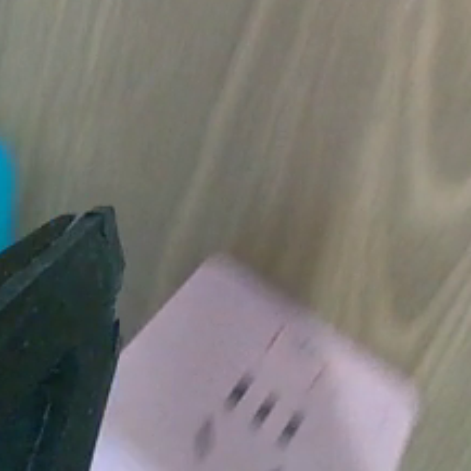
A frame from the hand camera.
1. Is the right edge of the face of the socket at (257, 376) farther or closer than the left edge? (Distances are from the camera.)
farther
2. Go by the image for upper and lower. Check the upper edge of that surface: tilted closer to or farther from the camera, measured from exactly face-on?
farther
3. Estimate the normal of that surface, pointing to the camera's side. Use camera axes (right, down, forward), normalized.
(0.44, -0.72, -0.54)
